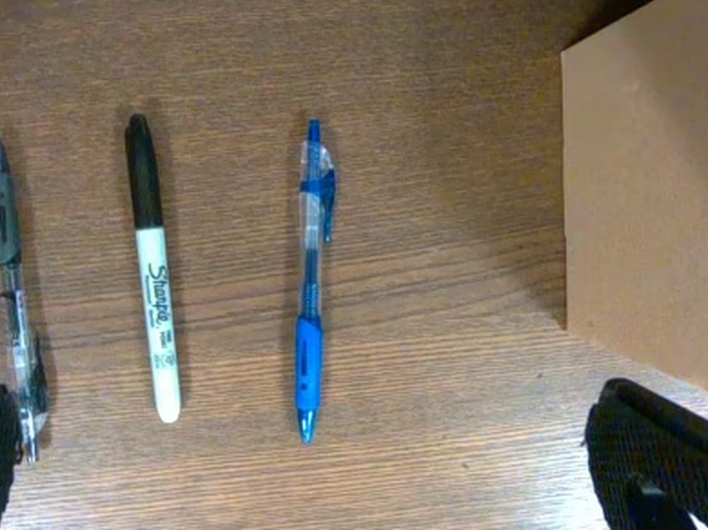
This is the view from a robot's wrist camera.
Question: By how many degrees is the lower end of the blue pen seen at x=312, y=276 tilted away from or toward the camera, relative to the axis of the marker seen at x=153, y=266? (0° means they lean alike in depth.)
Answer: 3° toward the camera

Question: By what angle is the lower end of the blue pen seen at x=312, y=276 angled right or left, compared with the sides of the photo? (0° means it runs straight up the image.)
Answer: 3° left

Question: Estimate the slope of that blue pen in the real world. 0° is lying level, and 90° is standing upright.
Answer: 3°

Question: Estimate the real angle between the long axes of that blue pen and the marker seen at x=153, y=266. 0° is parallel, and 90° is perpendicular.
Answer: 10°

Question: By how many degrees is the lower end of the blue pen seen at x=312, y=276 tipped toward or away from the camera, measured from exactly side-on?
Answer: 3° away from the camera

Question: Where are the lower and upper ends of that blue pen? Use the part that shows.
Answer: x=304, y=441 and x=319, y=120

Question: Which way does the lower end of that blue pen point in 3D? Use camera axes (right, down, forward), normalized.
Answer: [-0.05, 1.00, 0.03]

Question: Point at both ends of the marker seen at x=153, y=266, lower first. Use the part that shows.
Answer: x=171, y=422 and x=136, y=115

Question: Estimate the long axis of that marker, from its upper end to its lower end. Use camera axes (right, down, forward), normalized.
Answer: [0.11, 0.99, 0.10]

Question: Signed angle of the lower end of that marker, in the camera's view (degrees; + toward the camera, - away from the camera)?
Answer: -4

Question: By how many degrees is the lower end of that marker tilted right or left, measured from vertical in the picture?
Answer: 6° right

